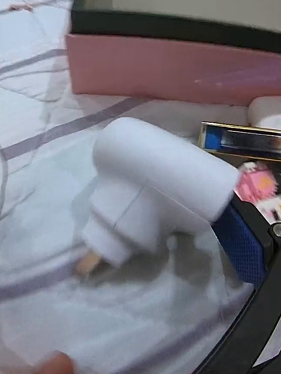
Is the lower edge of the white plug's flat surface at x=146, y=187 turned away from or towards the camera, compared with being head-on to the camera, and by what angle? Away by 3 degrees.
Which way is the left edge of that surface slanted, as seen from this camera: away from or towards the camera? Away.
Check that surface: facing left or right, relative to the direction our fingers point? Left.
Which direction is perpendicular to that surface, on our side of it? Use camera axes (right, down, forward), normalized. (-0.35, 0.04, -0.94)
